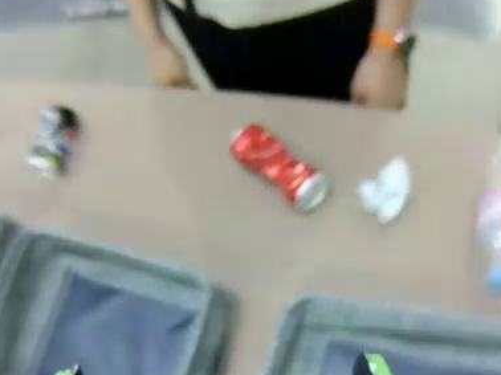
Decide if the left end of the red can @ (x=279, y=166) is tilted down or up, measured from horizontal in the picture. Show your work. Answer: Ends: left (x=236, y=131); right (x=321, y=202)
Result: Up
